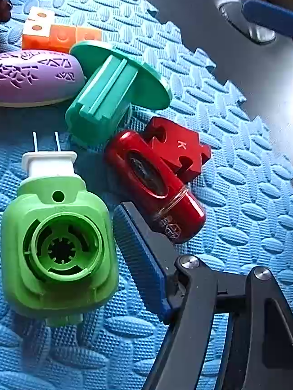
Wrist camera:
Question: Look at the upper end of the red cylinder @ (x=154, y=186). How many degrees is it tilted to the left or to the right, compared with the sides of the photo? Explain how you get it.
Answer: Ends: upper (x=117, y=134); lower (x=188, y=240)
Result: left by 34°

